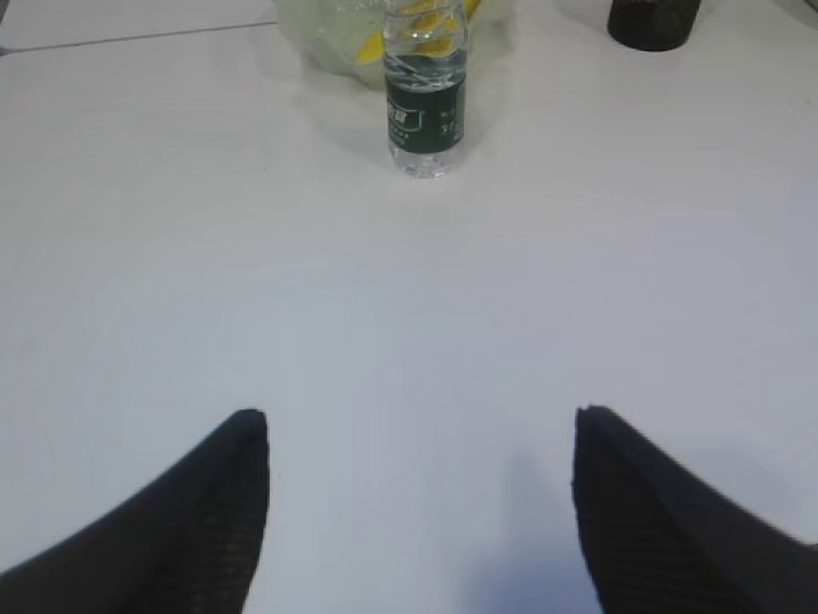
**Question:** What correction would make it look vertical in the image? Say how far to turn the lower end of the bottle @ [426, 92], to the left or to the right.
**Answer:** turn it to the right by 1°

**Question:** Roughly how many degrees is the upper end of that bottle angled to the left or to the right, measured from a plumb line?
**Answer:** to the right by 1°

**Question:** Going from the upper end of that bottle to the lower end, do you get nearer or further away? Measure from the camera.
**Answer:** further away

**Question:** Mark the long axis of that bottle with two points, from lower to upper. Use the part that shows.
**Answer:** [423, 177] and [428, 0]

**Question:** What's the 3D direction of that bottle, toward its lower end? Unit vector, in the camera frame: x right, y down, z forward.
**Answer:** (0.00, 0.64, 0.77)

